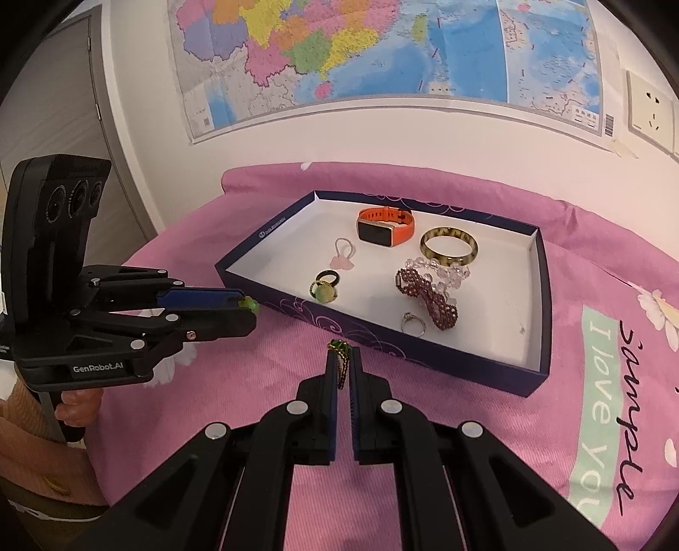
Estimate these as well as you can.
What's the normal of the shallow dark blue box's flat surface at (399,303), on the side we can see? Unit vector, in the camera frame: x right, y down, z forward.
(-0.15, -0.75, -0.65)

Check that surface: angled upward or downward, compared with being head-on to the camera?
up

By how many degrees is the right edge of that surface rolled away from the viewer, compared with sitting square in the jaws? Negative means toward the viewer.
-9

